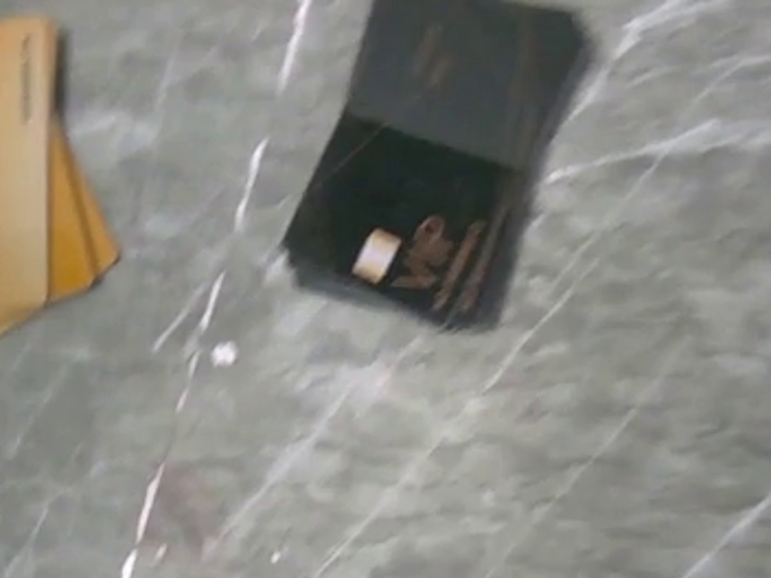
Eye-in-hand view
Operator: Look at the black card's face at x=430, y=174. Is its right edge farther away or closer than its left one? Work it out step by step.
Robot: Normal (right, down, forward): (-0.26, -0.21, -0.94)
Result: closer
